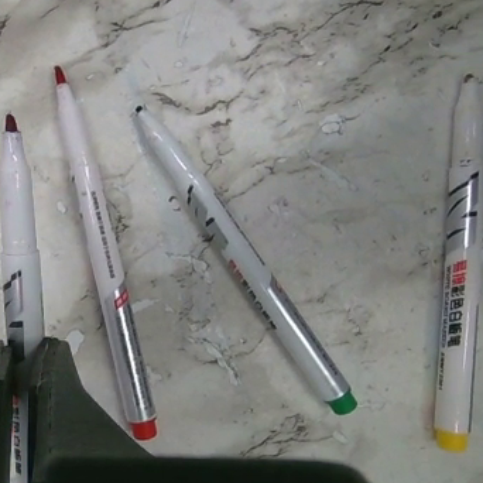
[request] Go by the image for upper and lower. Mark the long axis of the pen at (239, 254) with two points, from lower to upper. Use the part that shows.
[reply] (348, 412) and (136, 108)
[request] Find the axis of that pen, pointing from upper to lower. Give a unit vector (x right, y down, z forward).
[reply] x=0.55, y=0.82, z=0.16
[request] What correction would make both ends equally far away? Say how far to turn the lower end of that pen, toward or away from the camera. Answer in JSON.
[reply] {"turn": "toward", "degrees": 11}
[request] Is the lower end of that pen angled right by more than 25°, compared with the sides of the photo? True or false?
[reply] True.
